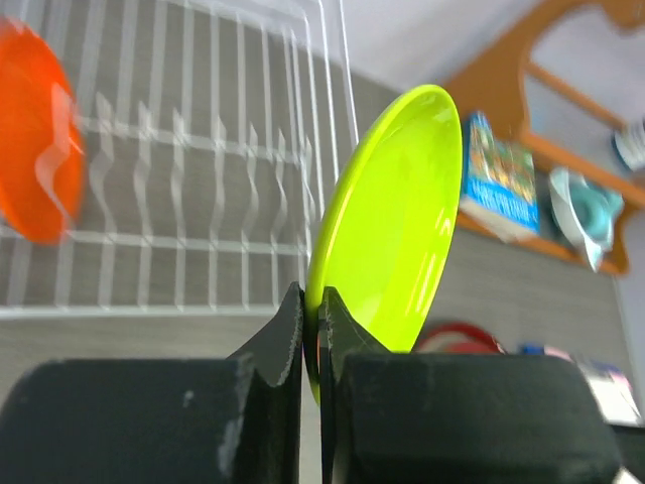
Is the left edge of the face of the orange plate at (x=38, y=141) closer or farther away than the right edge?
closer
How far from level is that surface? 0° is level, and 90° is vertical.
71 degrees
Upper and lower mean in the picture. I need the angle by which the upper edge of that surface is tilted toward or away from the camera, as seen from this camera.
7 degrees toward the camera
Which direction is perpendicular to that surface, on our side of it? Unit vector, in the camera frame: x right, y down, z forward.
(0.99, 0.11, 0.11)
